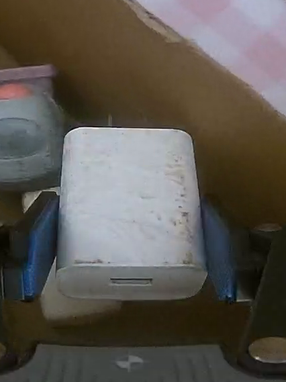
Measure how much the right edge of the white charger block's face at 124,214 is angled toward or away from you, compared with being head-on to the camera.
0 degrees

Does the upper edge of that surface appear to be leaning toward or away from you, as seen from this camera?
away

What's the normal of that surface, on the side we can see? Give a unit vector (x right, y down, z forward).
(0.03, -0.57, -0.82)

